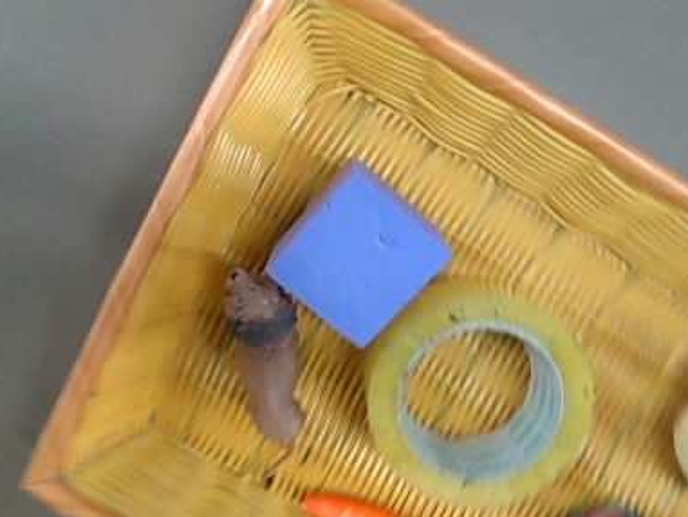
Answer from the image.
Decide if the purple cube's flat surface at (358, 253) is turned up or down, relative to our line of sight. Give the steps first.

Normal (right, down, forward): x=0.03, y=0.18, z=-0.98
Result: down

